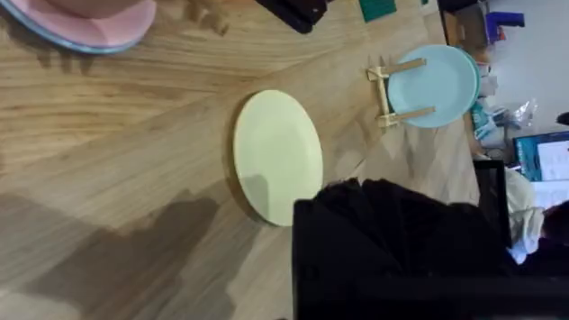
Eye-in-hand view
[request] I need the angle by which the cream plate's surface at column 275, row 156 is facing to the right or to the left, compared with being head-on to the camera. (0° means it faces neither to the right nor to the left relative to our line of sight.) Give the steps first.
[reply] Normal (right, down, forward): [0.78, -0.11, -0.62]
Result: 50 deg right.
